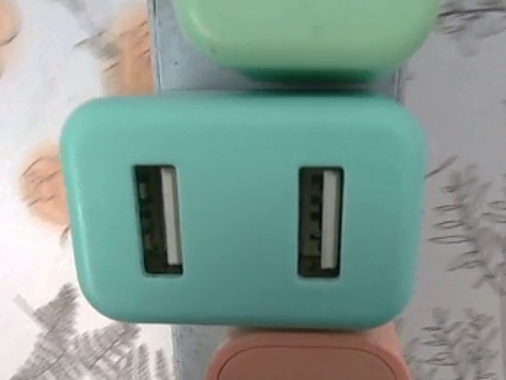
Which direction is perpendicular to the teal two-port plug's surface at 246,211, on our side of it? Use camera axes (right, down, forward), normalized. x=-0.16, y=0.14, z=-0.98
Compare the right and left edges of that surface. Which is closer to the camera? the right edge
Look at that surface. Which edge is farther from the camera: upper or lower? the lower edge
